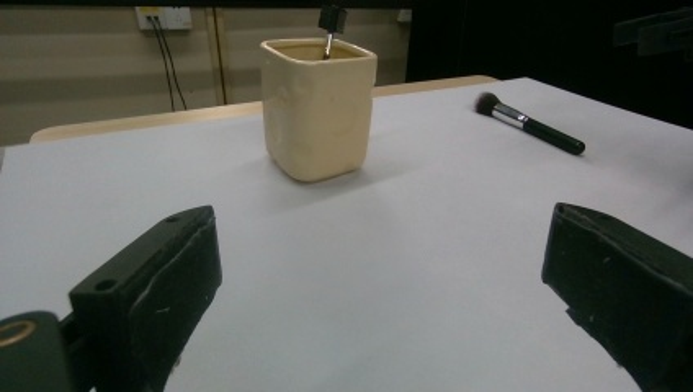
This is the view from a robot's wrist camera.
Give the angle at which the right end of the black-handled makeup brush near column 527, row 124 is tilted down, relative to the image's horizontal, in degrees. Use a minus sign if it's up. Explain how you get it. Ends: right column 582, row 151; left column 477, row 99
Result: 26
